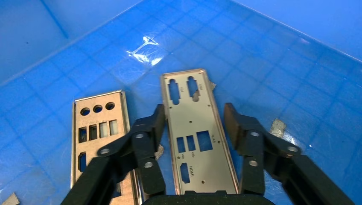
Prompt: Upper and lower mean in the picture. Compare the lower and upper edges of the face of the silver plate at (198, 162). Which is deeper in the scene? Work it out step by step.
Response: Normal (right, down, forward): [-0.01, -0.47, -0.88]
Result: The upper edge

